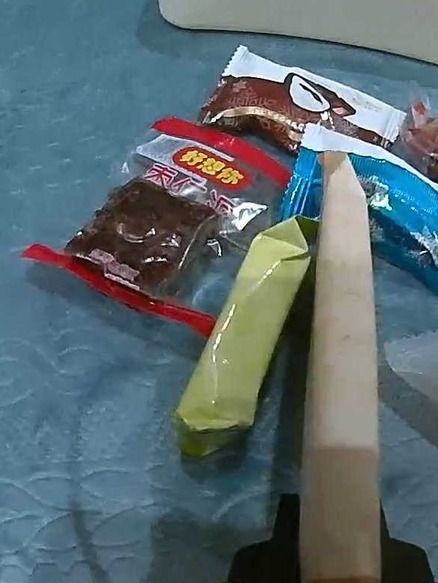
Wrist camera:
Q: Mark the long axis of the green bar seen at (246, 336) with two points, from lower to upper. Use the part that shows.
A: (196, 460) and (300, 214)
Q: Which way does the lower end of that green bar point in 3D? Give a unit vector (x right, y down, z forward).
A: (-0.39, 0.86, -0.32)
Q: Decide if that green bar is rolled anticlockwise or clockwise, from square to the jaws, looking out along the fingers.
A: clockwise
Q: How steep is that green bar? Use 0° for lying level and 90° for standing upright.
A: 1°
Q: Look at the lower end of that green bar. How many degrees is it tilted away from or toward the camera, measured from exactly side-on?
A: toward by 16°
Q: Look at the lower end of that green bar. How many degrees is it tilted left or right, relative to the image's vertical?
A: left by 23°
